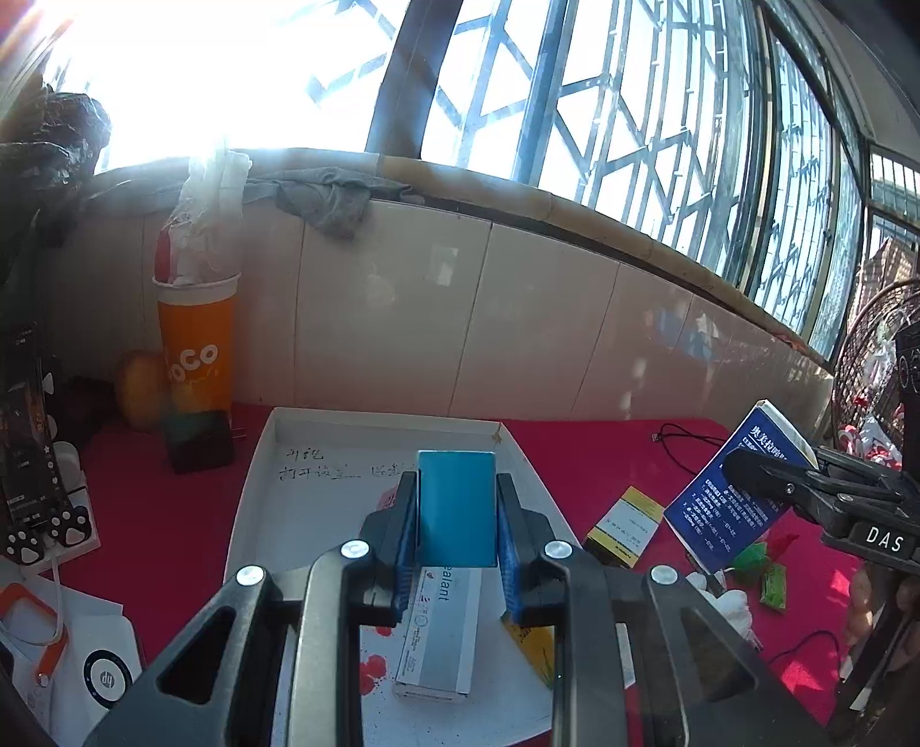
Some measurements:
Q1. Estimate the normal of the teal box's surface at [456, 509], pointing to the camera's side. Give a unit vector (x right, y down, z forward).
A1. x=0.03, y=-0.32, z=-0.95

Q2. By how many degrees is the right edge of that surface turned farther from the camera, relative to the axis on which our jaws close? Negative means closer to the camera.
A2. 0

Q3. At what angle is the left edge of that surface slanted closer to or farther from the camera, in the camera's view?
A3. 1° closer

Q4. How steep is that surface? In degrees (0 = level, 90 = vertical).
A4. 47°

